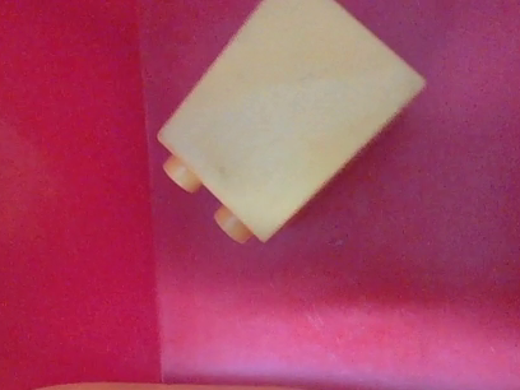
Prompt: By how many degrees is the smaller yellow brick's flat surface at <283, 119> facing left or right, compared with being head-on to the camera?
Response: 6° left

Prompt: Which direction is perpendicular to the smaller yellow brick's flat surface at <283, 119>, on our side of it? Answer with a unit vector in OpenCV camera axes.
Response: [-0.13, 0.04, -0.99]

